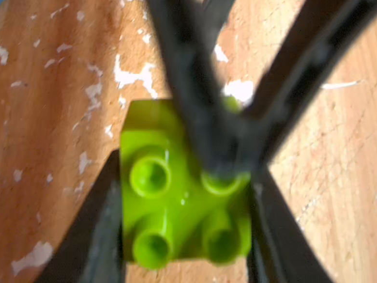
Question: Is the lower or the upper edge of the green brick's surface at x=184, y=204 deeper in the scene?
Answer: Lower.

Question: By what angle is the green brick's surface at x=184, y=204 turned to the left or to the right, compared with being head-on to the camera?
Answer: Right by 2°.

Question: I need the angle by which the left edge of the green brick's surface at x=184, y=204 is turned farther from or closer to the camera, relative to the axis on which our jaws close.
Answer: Closer by 2°.

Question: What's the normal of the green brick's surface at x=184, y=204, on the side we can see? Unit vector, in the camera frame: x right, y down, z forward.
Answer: (0.05, 0.38, -0.93)

